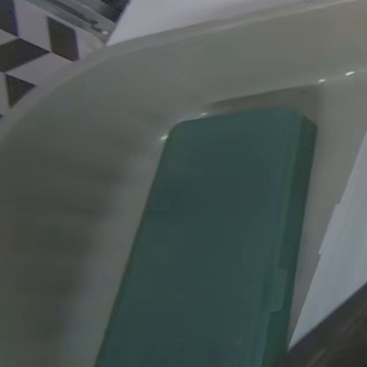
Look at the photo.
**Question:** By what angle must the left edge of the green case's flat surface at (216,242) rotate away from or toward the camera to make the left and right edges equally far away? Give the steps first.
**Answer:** Normal (right, down, forward): x=-0.64, y=-0.24, z=-0.73
Result: turn it 38 deg toward the camera

